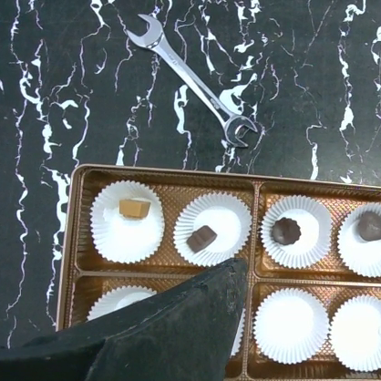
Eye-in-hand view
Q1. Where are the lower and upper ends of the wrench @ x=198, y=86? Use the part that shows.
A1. x=251, y=143 and x=134, y=18

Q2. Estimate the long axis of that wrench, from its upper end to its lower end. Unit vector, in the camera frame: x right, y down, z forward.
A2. x=0.65, y=0.73, z=-0.23

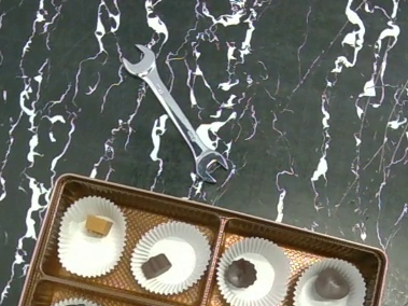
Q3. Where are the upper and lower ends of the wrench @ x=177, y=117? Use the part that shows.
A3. x=132, y=48 and x=219, y=179

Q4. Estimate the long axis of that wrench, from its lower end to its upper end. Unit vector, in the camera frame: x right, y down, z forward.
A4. x=-0.54, y=-0.80, z=0.28

